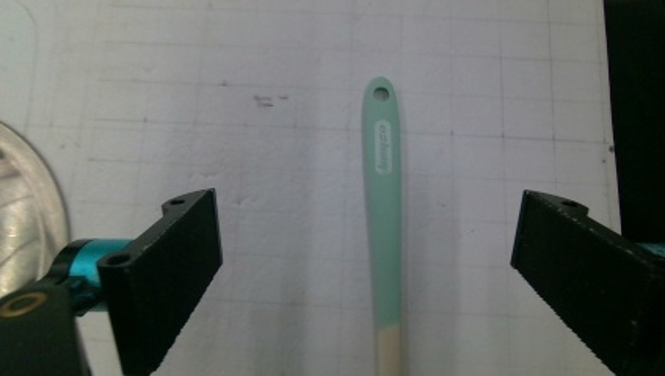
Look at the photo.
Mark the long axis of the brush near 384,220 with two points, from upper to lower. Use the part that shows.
377,77 and 390,375

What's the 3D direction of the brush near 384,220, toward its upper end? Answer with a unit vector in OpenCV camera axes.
(-0.03, -0.99, 0.14)

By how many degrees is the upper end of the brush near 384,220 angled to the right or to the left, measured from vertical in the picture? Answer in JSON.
{"direction": "left", "degrees": 3}

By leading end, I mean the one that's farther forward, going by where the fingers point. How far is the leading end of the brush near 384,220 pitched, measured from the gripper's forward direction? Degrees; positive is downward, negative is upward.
-64

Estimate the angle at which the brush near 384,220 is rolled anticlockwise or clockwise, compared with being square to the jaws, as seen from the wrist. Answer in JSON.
{"direction": "anticlockwise", "degrees": 2}

